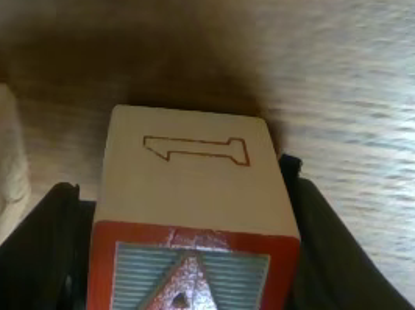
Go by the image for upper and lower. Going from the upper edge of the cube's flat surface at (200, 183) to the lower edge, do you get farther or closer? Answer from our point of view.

Closer.

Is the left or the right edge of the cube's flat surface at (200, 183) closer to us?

The left edge.

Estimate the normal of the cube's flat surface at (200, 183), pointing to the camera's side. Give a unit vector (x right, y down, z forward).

x=0.10, y=-0.79, z=-0.60

